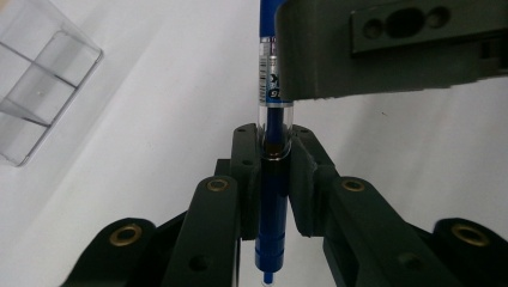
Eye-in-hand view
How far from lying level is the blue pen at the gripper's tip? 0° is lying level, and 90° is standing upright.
27 degrees.
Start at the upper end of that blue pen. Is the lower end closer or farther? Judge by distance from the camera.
Farther.
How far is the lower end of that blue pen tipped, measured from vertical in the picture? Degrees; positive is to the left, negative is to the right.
-1
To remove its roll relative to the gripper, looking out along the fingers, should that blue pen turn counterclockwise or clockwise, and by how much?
Turn it 2 degrees CW.
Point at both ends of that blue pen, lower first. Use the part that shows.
<274, 285> and <269, 0>
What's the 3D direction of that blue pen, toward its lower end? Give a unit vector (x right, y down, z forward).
x=0.04, y=0.96, z=0.26
